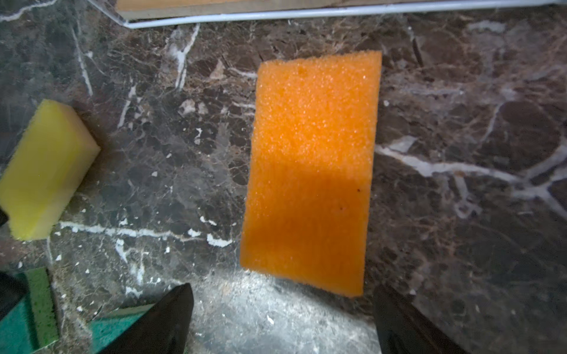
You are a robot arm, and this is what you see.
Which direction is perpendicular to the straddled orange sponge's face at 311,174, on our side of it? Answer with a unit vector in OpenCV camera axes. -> [-0.30, -0.08, -0.95]
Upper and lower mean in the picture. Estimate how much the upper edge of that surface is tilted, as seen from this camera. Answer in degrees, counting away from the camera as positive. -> 6
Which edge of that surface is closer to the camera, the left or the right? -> Right.
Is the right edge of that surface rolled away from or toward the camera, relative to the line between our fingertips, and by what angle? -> Toward by 19 deg.
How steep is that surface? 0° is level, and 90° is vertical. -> 1 deg.
